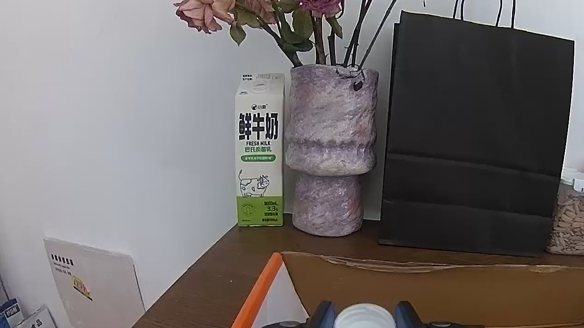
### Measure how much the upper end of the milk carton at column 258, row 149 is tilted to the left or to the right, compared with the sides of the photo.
to the right by 1 deg

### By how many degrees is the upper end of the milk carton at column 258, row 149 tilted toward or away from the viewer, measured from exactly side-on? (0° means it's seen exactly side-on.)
toward the viewer by 8 deg

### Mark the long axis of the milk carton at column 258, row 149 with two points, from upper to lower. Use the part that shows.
column 261, row 73 and column 259, row 226

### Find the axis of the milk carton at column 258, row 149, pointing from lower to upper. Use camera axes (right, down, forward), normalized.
x=0.02, y=-0.99, z=-0.17

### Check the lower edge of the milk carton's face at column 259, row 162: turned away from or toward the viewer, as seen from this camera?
away from the viewer

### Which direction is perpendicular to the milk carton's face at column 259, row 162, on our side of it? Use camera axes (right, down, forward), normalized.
x=-0.02, y=0.17, z=-0.98

